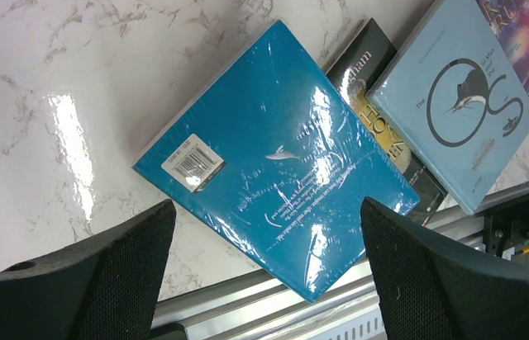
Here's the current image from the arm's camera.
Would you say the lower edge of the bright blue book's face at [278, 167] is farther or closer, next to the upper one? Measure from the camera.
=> farther
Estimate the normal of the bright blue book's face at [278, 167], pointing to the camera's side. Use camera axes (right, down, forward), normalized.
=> [0.24, 0.33, -0.91]
